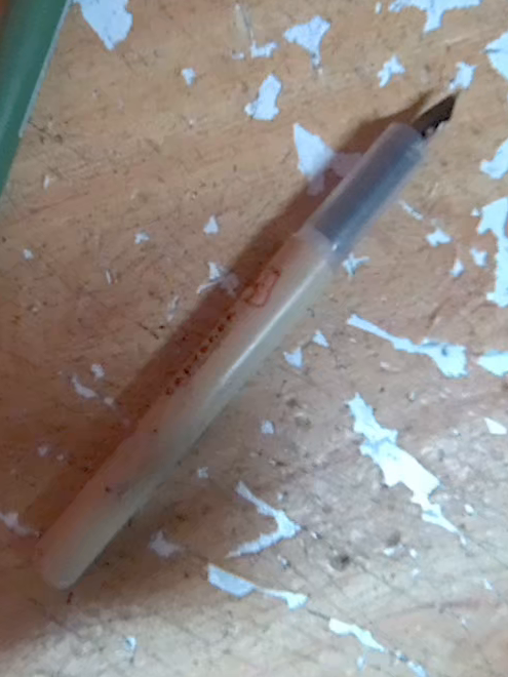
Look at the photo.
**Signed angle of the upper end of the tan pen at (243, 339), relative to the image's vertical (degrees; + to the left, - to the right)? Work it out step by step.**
Ends: upper (450, 89); lower (43, 579)
Result: -40

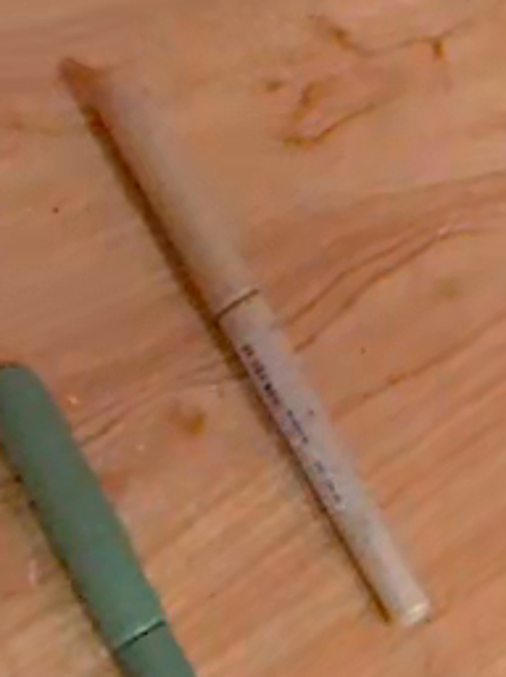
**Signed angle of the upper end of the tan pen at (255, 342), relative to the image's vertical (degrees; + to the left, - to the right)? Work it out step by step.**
Ends: upper (86, 48); lower (416, 621)
Result: 30

